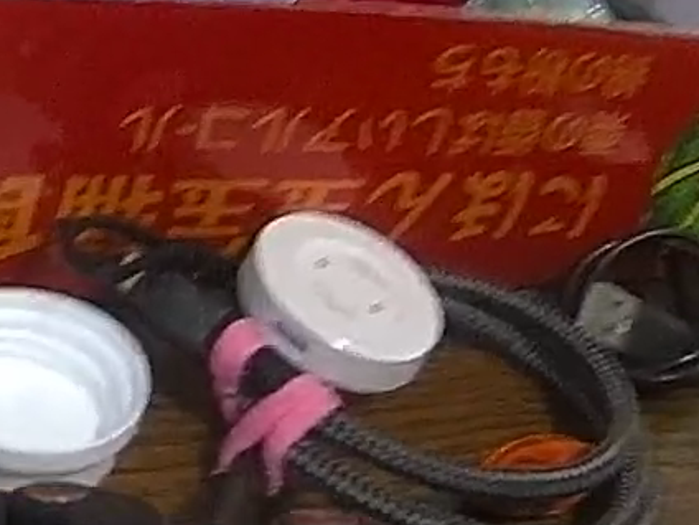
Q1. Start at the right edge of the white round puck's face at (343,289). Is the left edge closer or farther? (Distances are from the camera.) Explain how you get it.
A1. Normal (right, down, forward): (0.43, -0.71, -0.56)
Result: Closer.

